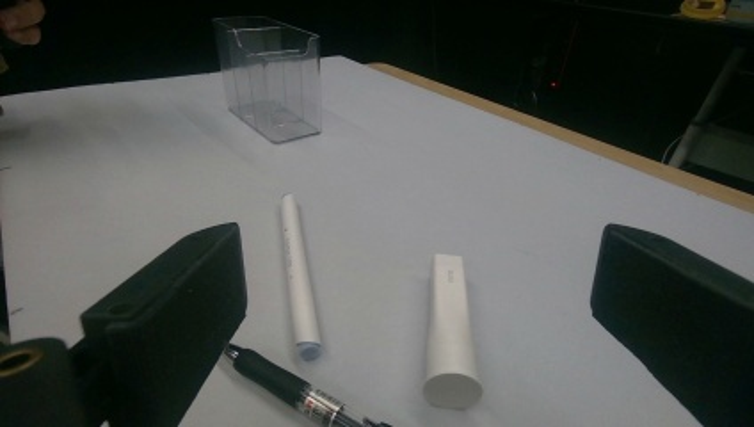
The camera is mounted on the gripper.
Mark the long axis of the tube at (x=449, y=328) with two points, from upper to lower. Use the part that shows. (x=447, y=254) and (x=452, y=409)
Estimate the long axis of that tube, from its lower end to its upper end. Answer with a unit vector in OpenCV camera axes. x=0.13, y=-0.53, z=0.84
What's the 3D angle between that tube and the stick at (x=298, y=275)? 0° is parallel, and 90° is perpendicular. 22°
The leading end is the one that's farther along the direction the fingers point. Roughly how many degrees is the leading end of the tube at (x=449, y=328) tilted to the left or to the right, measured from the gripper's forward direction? right by 8°
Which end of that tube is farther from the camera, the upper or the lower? upper
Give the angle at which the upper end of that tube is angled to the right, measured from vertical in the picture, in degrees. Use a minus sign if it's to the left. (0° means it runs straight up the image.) -2
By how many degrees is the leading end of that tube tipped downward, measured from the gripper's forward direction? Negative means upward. -14
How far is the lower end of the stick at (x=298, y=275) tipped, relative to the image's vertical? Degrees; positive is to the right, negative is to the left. 7
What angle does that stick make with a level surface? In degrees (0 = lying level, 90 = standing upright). 0°
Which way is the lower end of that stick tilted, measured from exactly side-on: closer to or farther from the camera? closer
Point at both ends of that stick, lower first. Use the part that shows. (x=309, y=361) and (x=288, y=194)
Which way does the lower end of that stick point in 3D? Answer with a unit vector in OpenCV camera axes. x=0.25, y=0.55, z=-0.80
